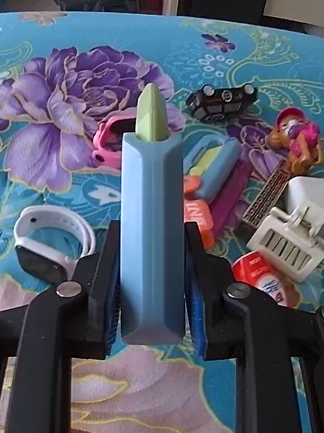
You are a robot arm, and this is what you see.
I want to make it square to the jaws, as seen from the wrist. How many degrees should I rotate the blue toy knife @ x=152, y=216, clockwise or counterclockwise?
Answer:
0 degrees
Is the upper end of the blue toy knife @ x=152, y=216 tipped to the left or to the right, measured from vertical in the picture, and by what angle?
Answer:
0 degrees
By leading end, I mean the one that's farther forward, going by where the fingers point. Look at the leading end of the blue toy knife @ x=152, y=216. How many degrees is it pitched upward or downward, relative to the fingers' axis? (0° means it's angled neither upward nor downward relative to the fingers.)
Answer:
49 degrees upward
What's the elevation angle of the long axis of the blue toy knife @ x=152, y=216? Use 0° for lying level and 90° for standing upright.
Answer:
16 degrees
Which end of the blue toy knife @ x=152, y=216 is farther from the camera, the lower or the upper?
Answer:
The upper end
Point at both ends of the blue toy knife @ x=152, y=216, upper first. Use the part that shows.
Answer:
x=151, y=85 and x=152, y=346
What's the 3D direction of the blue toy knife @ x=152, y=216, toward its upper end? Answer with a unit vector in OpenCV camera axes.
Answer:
(-0.01, -0.97, 0.23)
